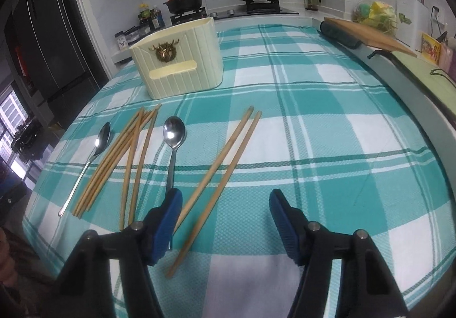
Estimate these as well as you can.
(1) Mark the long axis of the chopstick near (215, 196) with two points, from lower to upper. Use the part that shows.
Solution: (167, 278) and (260, 111)
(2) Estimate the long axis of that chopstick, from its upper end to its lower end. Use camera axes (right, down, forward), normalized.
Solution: [-0.43, 0.75, -0.50]
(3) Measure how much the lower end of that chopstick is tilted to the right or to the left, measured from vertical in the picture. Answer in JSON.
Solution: {"direction": "left", "degrees": 29}
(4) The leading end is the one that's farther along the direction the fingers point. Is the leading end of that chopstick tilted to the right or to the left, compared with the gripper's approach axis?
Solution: right
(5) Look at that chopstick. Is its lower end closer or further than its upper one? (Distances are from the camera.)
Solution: closer
